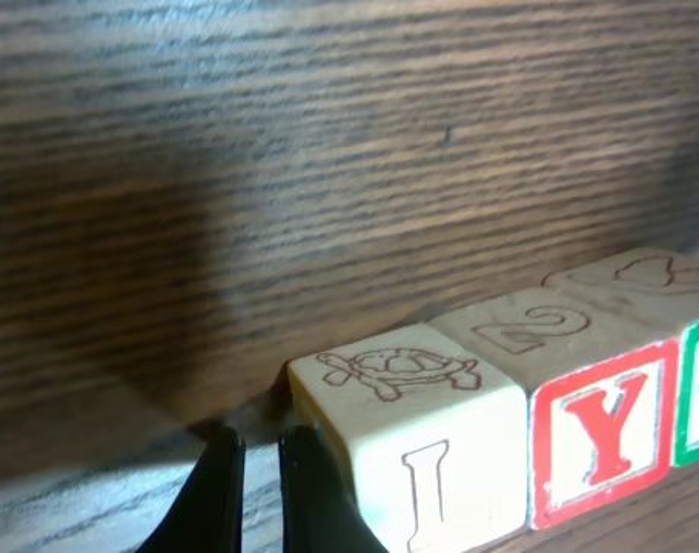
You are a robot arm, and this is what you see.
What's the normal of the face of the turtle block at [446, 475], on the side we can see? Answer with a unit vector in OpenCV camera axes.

(0.37, 0.22, -0.90)

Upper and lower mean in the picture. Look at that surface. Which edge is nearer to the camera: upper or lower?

Upper

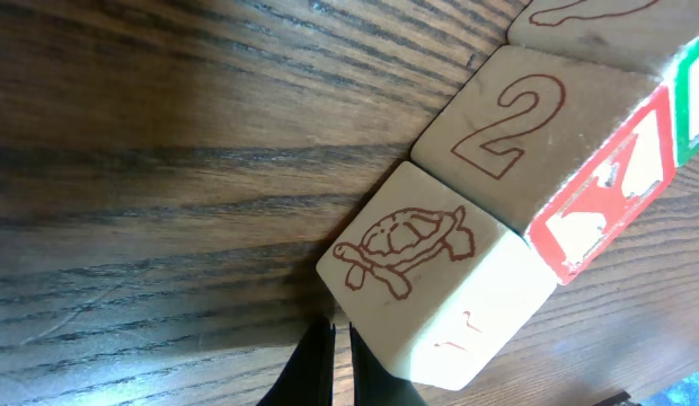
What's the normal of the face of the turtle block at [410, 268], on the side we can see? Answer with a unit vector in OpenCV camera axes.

(-0.58, -0.40, -0.72)

